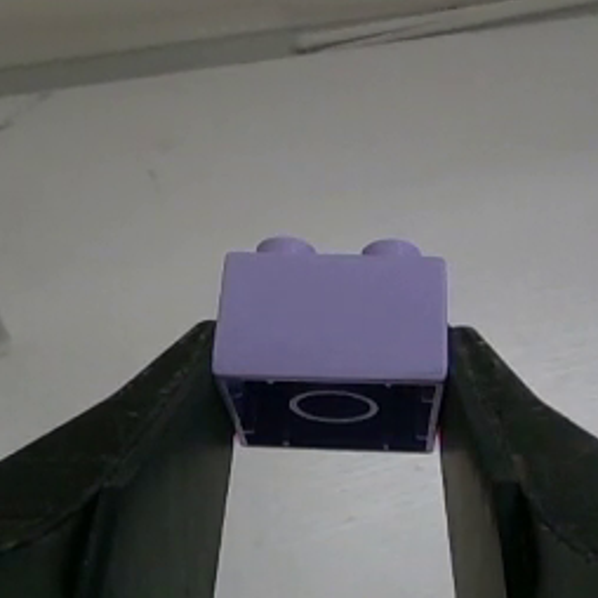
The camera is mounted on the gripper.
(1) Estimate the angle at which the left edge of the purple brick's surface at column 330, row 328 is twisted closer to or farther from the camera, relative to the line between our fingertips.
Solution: farther by 1°
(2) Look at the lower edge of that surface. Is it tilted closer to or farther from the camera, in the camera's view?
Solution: closer
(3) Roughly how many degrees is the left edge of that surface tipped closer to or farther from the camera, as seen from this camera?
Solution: farther by 3°
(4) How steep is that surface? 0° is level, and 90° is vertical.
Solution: 10°
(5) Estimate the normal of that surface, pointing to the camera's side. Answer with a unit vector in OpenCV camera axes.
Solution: x=-0.08, y=-0.43, z=-0.90
